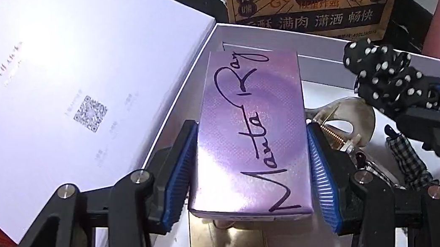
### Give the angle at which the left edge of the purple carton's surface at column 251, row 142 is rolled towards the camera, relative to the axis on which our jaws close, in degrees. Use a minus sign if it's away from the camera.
0

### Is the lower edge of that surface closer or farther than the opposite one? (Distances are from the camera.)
closer

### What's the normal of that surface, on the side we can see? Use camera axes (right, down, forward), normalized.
(-0.09, -0.37, -0.92)

